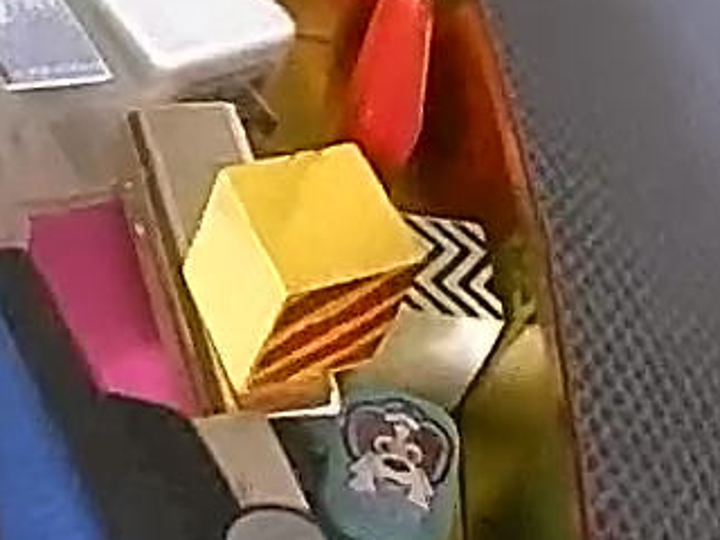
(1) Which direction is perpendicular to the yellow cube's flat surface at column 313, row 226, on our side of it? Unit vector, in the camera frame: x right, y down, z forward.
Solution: [0.30, -0.59, -0.75]
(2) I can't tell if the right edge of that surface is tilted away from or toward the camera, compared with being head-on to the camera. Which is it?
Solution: away
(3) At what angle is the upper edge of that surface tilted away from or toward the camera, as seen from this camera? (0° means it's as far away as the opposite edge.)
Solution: away by 40°
